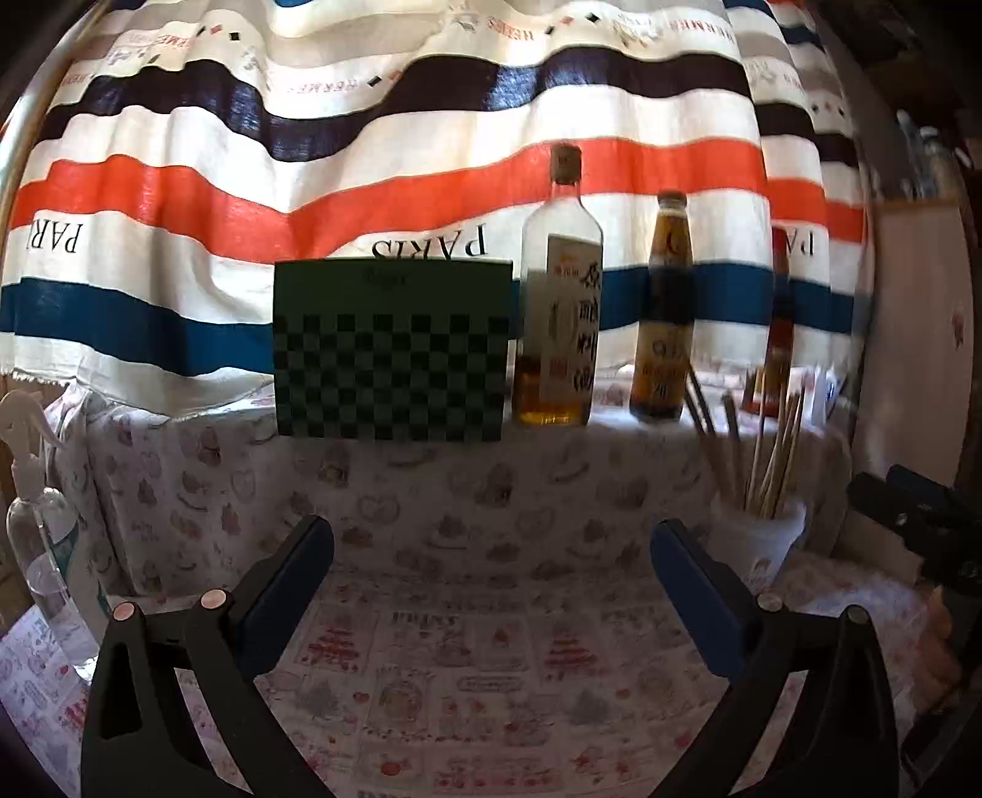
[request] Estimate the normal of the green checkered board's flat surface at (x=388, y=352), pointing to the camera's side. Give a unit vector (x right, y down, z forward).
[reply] (0.12, 0.25, -0.96)
